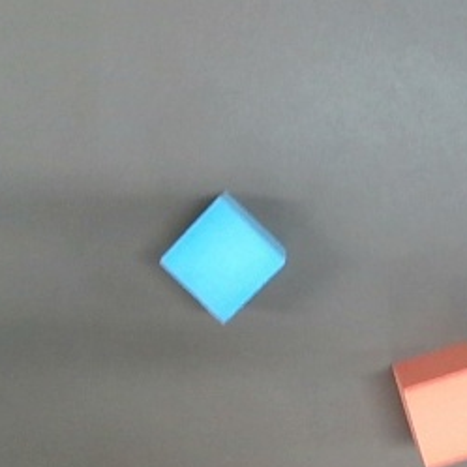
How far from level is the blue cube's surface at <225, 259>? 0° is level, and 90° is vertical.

1°.

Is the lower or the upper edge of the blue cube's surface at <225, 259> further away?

Lower.

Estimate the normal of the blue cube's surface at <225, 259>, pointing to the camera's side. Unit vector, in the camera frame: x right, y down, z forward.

x=-0.08, y=0.13, z=-0.99

